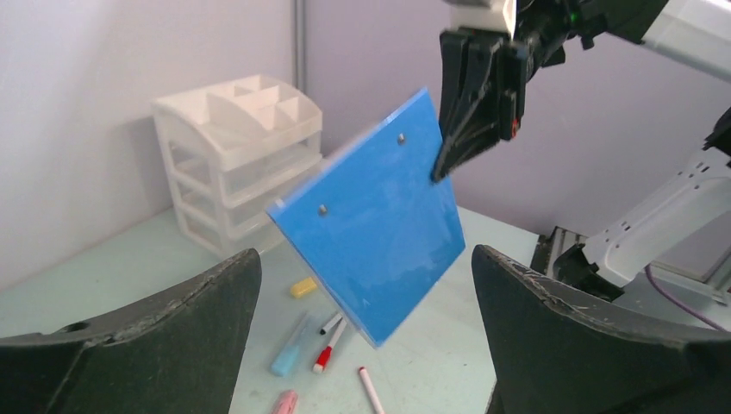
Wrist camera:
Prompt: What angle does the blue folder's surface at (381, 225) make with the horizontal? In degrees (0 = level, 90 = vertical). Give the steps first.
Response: Normal (right, down, forward): (0.59, 0.36, -0.72)
Up: (0.09, -0.82, -0.56)
Result: 81 degrees

